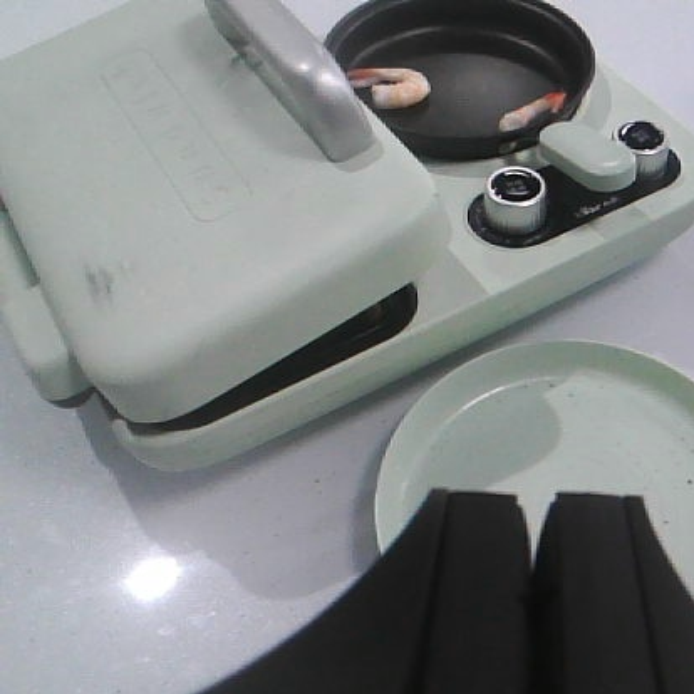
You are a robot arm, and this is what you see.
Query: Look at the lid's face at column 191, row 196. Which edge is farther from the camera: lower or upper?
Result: upper
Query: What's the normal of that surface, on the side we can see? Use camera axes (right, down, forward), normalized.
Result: x=-0.28, y=-0.55, z=-0.78
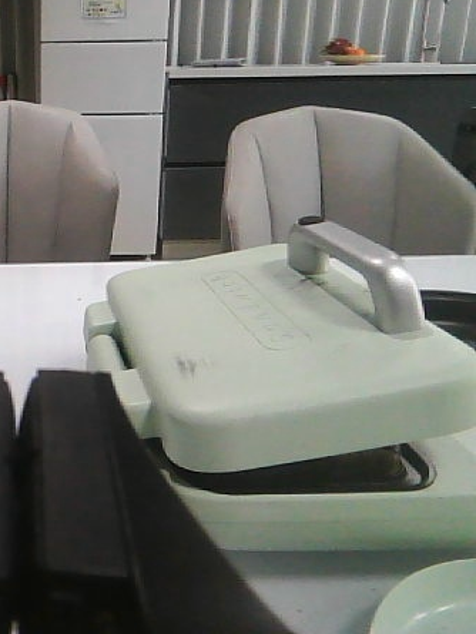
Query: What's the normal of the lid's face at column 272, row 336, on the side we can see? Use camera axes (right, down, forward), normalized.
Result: x=-0.09, y=-0.91, z=-0.40
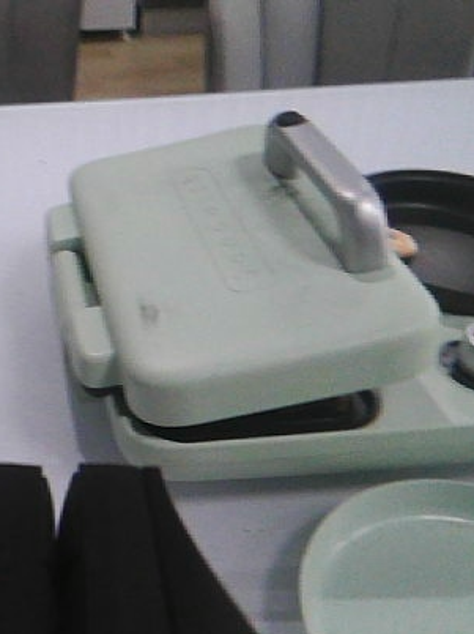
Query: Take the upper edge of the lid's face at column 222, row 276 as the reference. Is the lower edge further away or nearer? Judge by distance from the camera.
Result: nearer
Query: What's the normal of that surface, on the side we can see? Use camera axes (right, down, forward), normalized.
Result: x=-0.04, y=-0.77, z=-0.64
